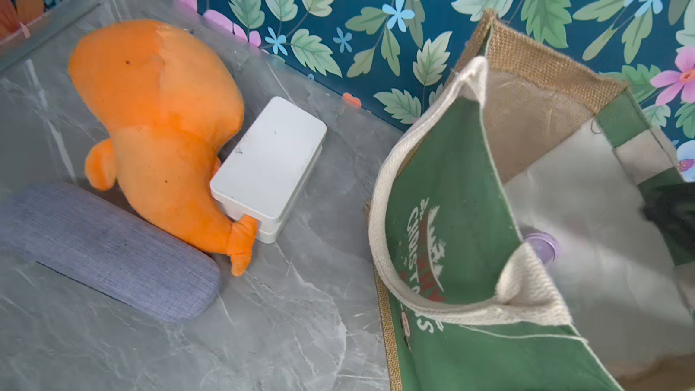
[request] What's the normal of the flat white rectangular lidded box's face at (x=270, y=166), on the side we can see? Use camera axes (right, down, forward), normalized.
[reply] x=0.26, y=-0.52, z=-0.81
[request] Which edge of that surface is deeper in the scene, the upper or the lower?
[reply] Upper.
